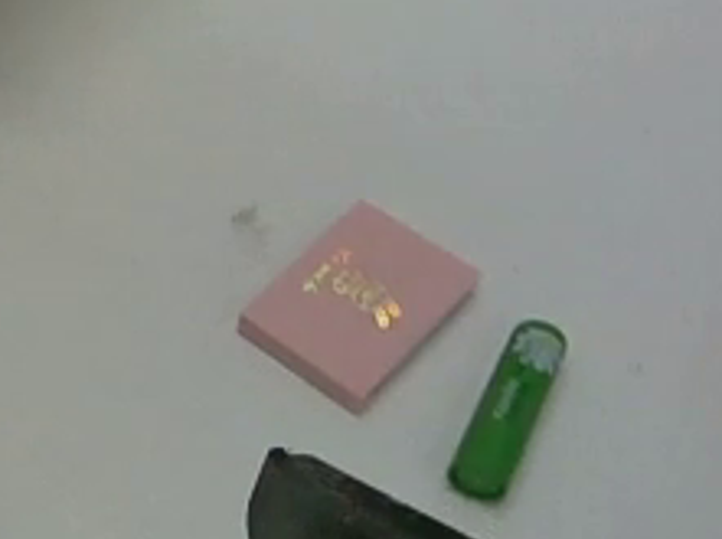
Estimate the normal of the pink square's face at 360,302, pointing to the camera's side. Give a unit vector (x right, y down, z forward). [0.20, -0.60, -0.77]
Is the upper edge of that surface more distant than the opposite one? yes
